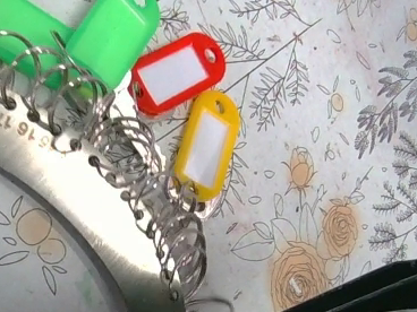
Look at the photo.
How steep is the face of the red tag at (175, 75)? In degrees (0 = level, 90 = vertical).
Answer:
2 degrees
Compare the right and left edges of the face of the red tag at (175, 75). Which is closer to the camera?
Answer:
The left edge
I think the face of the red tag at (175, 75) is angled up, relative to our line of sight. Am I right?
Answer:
Yes
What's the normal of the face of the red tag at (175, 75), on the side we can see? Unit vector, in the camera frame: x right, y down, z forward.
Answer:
x=0.60, y=-0.24, z=-0.76
